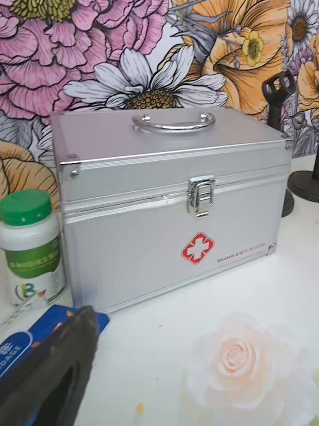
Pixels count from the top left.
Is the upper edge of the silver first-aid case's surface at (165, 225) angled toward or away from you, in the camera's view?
toward me

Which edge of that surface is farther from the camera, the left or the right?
the right edge

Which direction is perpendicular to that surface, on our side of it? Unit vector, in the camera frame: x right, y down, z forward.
(0.34, 0.48, -0.81)

